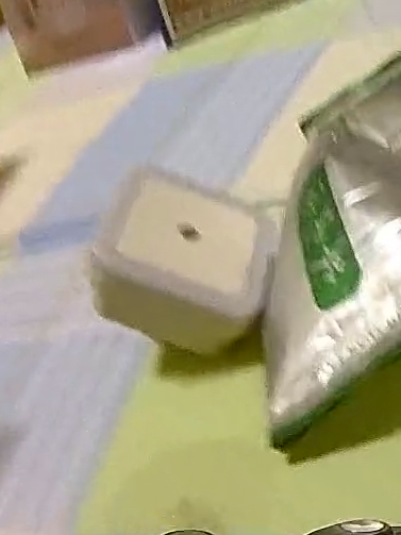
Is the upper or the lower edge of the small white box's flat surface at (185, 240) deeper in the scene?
the upper edge
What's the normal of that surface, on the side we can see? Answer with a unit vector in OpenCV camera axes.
x=0.28, y=-0.73, z=-0.63
